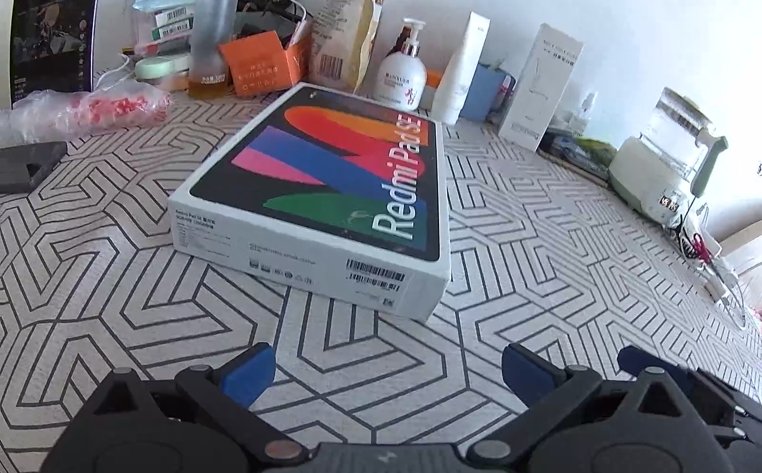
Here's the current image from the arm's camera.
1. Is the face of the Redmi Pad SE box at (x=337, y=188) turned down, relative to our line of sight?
No.
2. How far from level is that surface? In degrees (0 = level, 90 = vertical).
1 degree.
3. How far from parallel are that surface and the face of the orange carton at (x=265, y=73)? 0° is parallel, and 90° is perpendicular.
89 degrees.
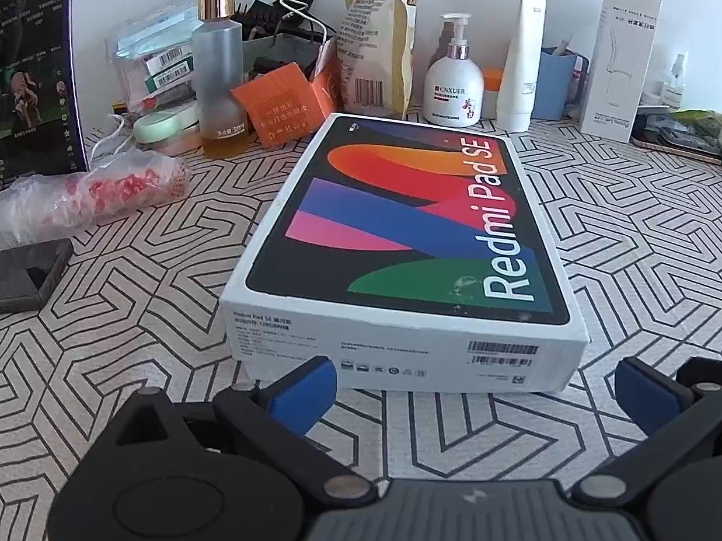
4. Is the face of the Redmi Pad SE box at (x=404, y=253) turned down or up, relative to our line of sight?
Up.
